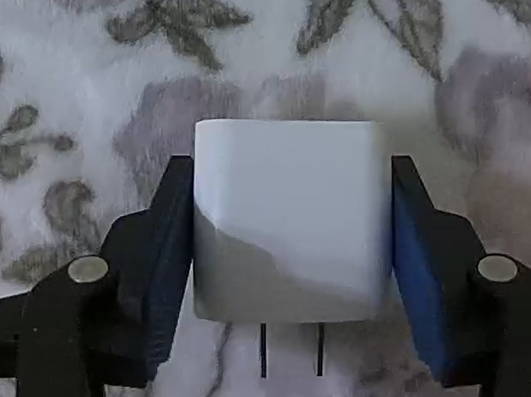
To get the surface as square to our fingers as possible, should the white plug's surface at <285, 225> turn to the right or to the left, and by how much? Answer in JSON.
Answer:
{"turn": "none", "degrees": 0}
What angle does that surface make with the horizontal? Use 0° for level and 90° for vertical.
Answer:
5°.
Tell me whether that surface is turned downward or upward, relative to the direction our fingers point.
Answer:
Up.
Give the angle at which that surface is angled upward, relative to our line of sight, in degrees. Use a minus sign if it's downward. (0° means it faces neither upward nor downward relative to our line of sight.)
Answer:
-5
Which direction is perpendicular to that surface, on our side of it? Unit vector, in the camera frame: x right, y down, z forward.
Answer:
x=-0.02, y=0.04, z=-1.00
